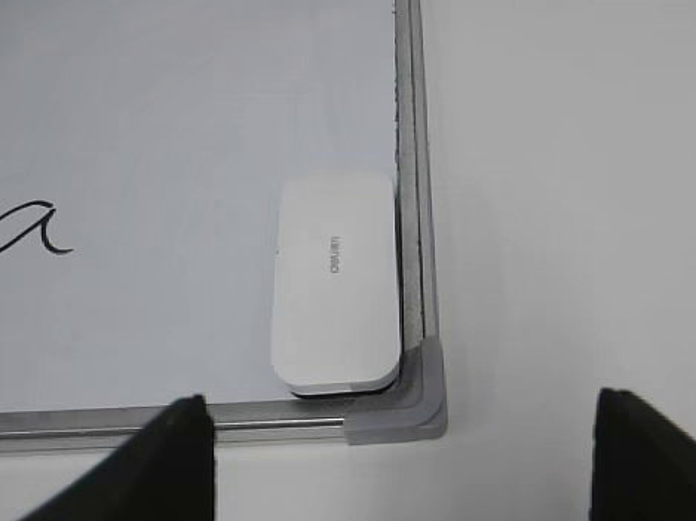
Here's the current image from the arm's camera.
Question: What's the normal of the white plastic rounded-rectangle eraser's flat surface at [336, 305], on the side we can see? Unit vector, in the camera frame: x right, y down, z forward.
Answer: (-0.07, -0.62, -0.78)

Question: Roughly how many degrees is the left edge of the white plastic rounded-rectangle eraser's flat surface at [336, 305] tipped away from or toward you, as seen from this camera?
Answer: 6 degrees away from me

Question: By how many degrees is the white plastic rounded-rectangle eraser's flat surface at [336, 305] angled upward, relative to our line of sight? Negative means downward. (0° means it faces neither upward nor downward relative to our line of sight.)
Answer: 35

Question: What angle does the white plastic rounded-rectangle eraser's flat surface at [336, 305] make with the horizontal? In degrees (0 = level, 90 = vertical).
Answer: 2 degrees

